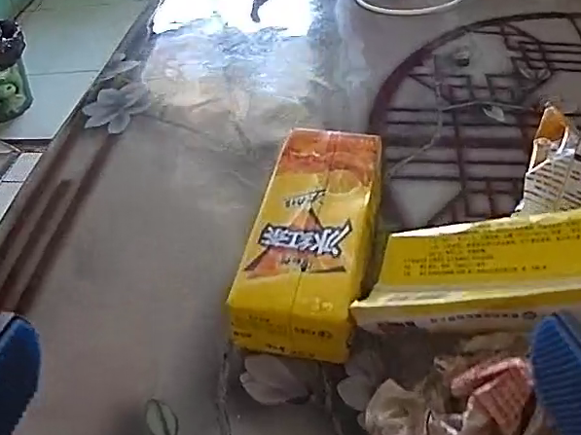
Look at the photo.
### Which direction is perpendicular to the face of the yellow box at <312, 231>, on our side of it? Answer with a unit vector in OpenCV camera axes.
x=-0.05, y=-0.70, z=-0.71

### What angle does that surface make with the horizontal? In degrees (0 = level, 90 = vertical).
1 deg

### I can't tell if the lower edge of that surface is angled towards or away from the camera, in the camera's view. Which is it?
Towards

